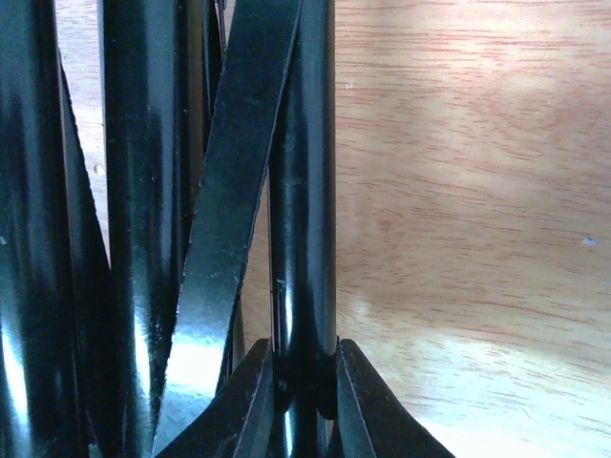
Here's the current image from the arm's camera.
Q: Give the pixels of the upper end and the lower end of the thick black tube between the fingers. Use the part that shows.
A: x=308, y=0 and x=302, y=456
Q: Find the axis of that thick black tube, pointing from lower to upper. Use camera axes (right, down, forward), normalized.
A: (0.01, -0.99, -0.15)
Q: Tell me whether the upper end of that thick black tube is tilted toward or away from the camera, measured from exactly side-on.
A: toward
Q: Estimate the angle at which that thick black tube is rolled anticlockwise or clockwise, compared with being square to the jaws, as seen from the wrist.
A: 1 deg clockwise
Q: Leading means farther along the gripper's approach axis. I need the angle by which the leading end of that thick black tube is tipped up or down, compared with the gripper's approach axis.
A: 73 deg up
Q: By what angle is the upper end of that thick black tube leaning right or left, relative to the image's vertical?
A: 1 deg right
